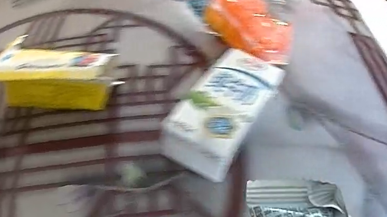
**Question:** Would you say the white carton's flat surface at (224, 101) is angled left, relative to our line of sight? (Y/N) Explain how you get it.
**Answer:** Normal (right, down, forward): x=0.09, y=-0.65, z=-0.76
Result: N

